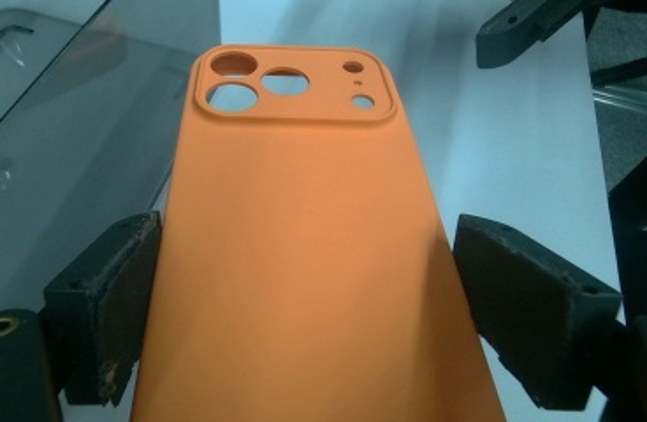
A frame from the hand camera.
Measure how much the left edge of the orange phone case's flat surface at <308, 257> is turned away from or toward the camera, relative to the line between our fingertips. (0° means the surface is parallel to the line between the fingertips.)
Toward the camera by 2°
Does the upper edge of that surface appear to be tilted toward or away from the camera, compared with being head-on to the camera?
Away from the camera
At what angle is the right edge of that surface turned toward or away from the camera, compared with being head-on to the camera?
Away from the camera by 7°
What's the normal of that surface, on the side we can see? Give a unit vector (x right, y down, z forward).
(0.14, -0.56, -0.82)
